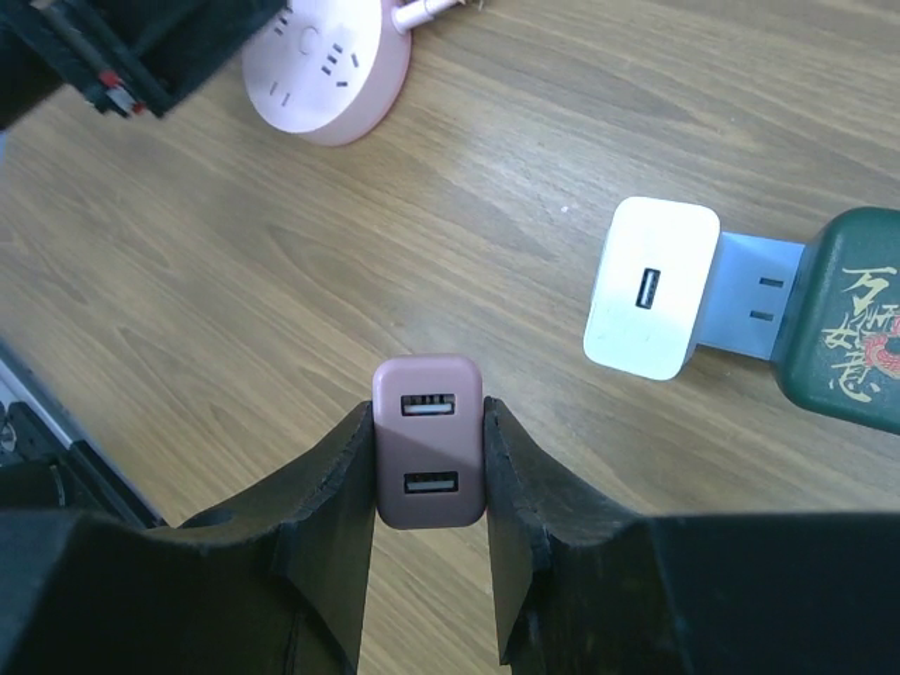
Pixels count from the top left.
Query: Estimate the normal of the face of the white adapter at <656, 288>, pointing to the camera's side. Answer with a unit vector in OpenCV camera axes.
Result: x=-0.48, y=0.03, z=-0.88
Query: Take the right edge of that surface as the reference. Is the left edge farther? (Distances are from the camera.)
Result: yes
